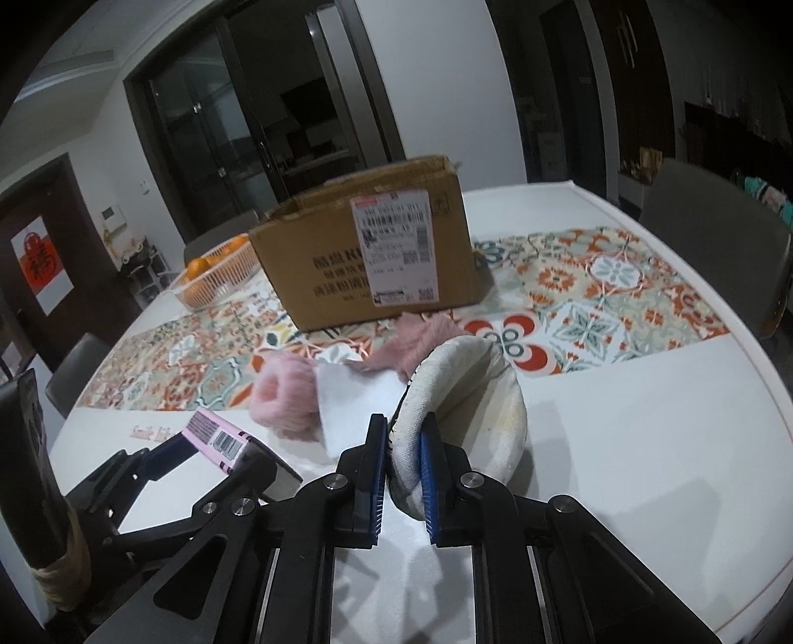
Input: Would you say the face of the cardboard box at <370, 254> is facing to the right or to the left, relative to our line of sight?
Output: Left.
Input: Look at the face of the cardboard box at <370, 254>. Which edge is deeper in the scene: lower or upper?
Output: Lower.
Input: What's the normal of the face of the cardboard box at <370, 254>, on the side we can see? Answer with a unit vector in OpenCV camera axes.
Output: [-0.08, 0.63, -0.77]
